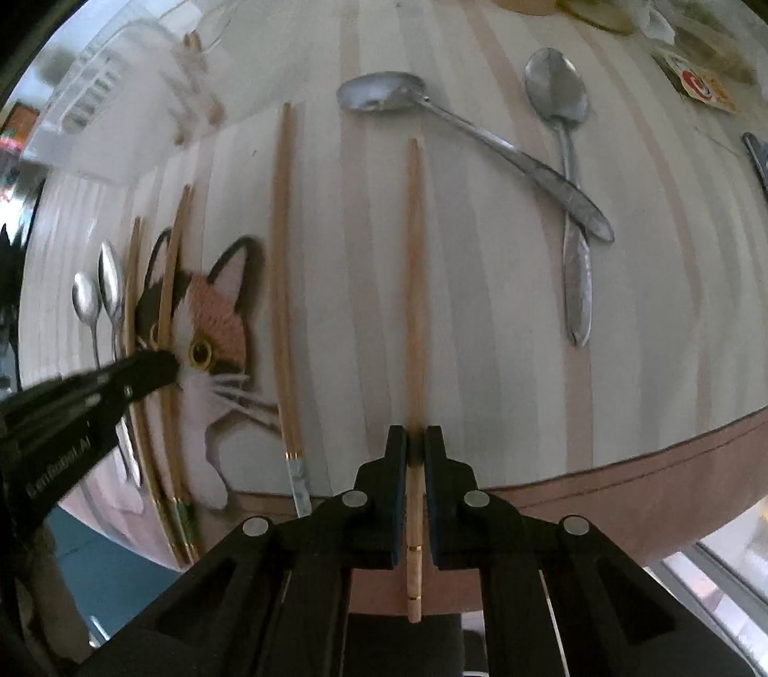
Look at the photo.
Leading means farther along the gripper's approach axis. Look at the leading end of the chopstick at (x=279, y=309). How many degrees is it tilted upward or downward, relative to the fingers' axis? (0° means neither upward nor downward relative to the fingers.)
73 degrees upward
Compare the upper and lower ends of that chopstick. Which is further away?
the upper end
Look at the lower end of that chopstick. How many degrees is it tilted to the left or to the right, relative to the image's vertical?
2 degrees to the right
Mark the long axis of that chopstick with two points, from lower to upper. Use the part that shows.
(x=307, y=516) and (x=292, y=102)
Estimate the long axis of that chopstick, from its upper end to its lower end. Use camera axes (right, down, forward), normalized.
[0.09, 0.99, -0.08]
